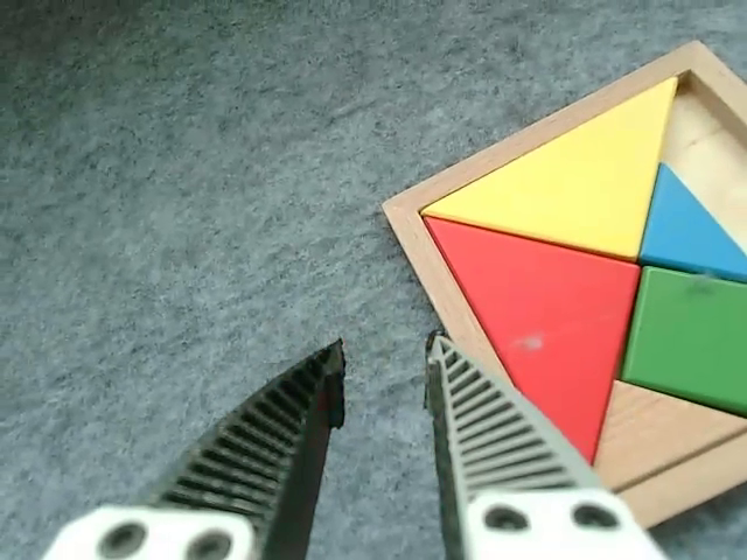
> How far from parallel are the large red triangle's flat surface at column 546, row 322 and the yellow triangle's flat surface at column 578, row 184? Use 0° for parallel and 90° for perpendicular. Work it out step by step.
Normal (right, down, forward): x=-0.26, y=-0.35, z=-0.90
Other normal: x=-0.25, y=-0.38, z=-0.89
Result: 2°
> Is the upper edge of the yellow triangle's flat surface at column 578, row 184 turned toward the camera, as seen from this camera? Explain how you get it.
Normal (right, down, forward): x=-0.25, y=-0.38, z=-0.89
Result: no
